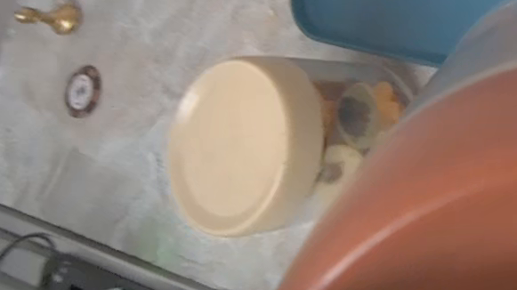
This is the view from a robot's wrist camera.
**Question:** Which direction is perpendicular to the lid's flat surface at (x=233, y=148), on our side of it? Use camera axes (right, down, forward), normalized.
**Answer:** x=-0.75, y=0.06, z=-0.65

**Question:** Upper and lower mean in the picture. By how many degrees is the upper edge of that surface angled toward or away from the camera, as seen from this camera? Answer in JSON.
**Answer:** {"direction": "toward", "degrees": 6}

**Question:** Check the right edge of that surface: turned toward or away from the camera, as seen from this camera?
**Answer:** Toward.

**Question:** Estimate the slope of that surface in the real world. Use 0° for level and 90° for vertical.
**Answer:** 2 degrees.

